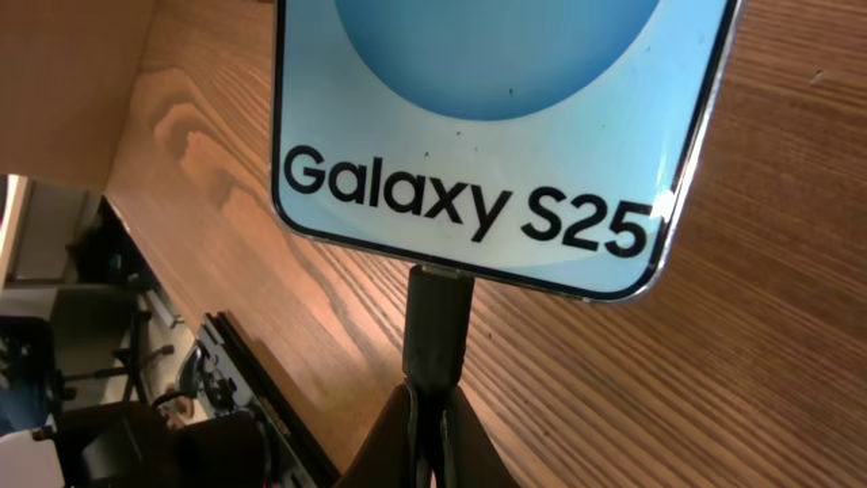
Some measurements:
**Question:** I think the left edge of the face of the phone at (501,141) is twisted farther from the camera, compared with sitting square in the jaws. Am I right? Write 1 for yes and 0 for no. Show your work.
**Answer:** Normal (right, down, forward): (-0.25, 0.22, -0.94)
Line between the fingertips: (1.00, 0.01, 0.00)
Result: 1

